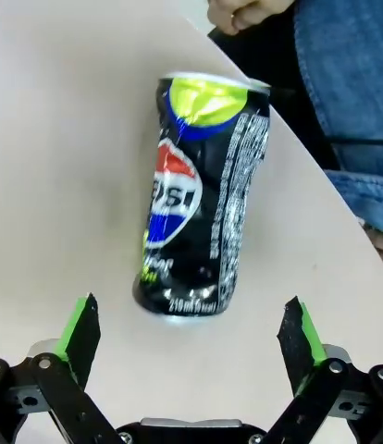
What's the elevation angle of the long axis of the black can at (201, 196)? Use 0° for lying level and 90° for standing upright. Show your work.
Ends: upper (219, 73); lower (180, 318)
Axis, lower to upper (right, down, forward): [0.15, -0.95, -0.28]
Up: [0.29, 0.31, -0.90]
Result: 0 degrees
